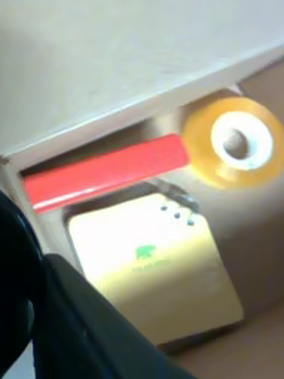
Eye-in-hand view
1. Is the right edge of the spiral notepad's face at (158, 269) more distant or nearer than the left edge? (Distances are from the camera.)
more distant
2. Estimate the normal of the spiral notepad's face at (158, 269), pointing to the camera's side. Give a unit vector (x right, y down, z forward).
[0.37, -0.07, -0.93]
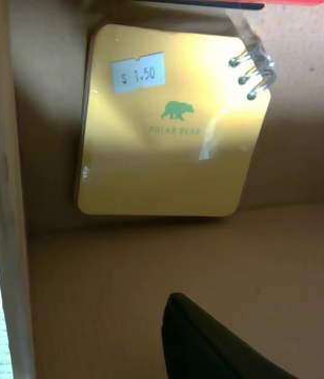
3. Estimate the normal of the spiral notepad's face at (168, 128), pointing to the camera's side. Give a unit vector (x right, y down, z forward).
[0.35, 0.43, -0.83]
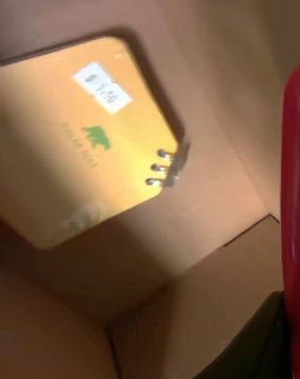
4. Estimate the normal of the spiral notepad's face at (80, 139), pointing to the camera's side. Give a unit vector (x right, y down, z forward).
[0.16, 0.43, -0.89]
